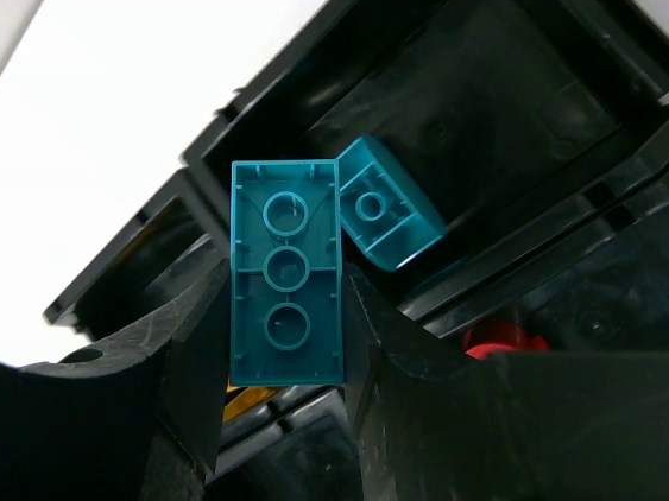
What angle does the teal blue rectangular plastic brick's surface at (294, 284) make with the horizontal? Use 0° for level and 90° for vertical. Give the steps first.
Normal (right, down, forward): [0.07, -0.20, -0.98]
Up: [-0.35, 0.21, -0.91]
Result: 34 degrees
